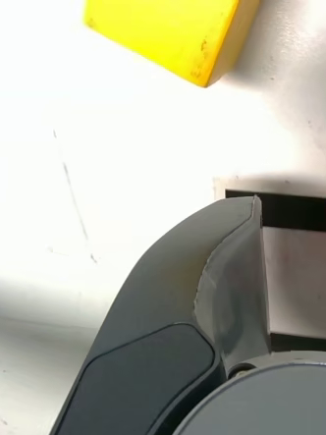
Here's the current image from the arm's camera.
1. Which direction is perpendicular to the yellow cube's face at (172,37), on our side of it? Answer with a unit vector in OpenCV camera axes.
(-0.35, 0.49, -0.80)
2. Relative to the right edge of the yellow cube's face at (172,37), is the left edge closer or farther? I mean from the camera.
farther
